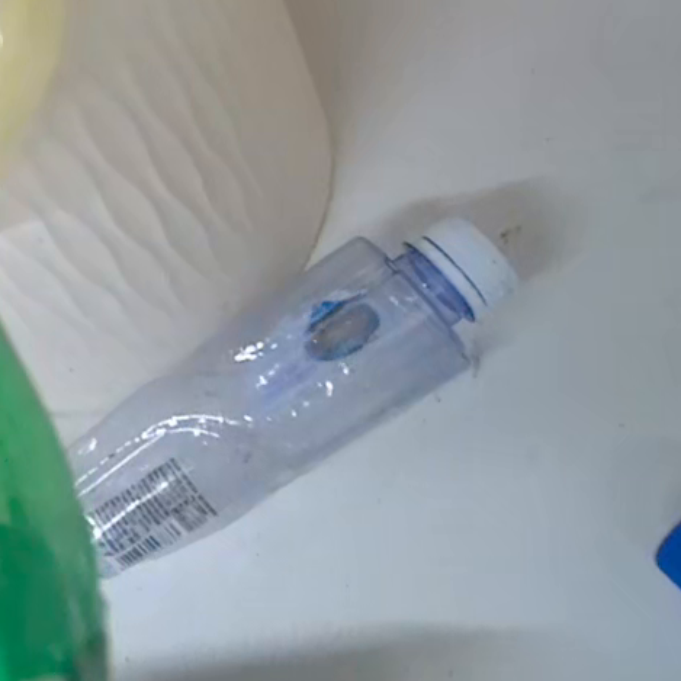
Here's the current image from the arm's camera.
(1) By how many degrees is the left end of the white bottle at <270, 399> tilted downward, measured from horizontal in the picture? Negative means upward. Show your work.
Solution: Ends: left <77, 537>; right <490, 240>
Result: 36
